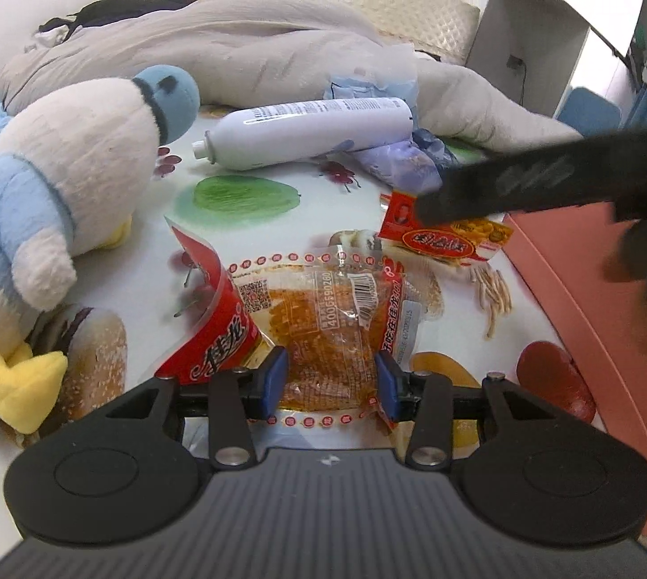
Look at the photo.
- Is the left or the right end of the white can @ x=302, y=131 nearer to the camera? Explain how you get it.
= Ends: right x=412, y=120; left x=193, y=153
Axis, left to right (right, down, forward): (0.90, -0.30, 0.31)
Result: Left
